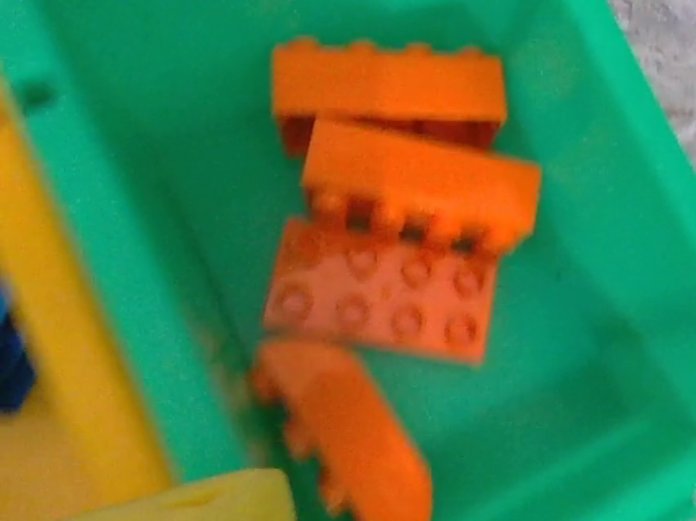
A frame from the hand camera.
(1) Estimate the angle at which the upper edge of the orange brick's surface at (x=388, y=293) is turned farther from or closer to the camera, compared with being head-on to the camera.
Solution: farther from the camera by 9°
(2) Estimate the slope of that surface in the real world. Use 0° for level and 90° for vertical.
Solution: 2°
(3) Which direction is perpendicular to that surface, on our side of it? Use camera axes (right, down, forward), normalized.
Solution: x=-0.01, y=-0.21, z=-0.98
